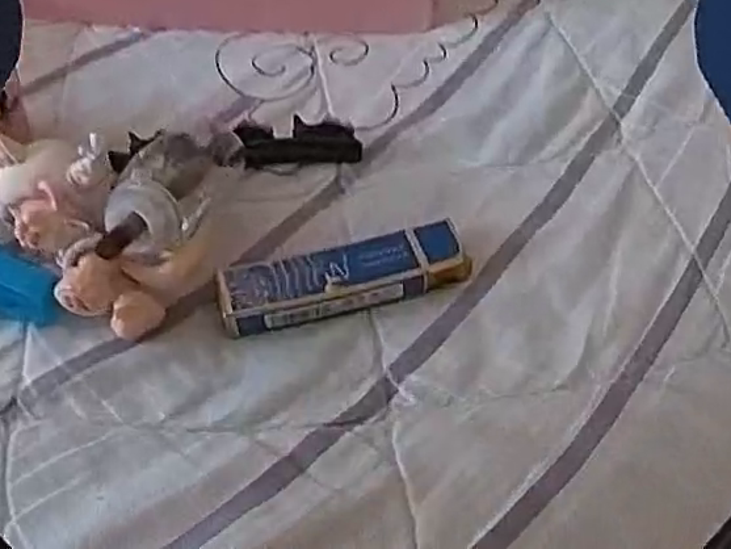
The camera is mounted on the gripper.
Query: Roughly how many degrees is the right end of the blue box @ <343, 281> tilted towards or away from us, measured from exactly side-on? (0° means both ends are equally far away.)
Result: away by 8°
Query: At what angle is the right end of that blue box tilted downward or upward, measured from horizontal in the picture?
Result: up by 14°
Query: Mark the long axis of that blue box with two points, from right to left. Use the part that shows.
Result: <465, 246> and <218, 308>
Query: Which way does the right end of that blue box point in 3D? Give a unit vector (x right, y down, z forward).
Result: x=0.95, y=-0.27, z=0.16
